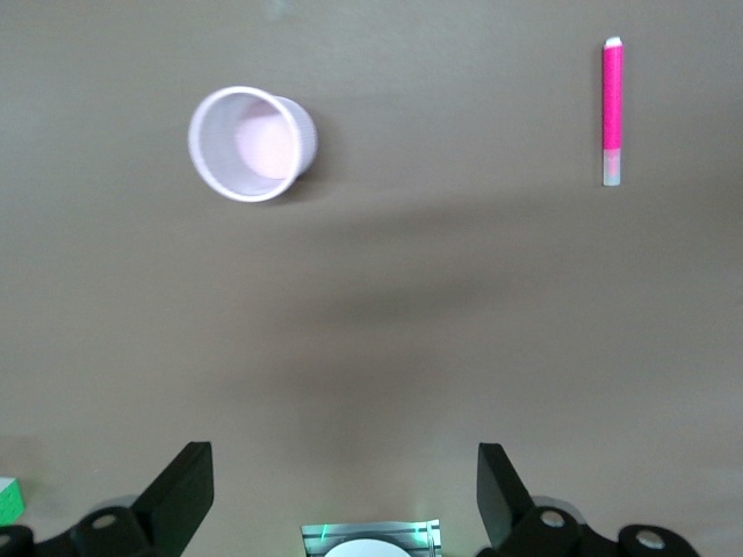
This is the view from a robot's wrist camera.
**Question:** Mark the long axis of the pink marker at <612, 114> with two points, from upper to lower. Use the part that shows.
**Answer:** <612, 37> and <611, 185>

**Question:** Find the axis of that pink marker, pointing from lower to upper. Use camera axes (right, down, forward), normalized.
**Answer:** x=-0.19, y=-0.91, z=-0.37

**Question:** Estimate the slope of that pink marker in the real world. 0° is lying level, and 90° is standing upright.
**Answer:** 1°

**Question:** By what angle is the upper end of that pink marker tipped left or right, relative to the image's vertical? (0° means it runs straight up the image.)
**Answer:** right by 1°

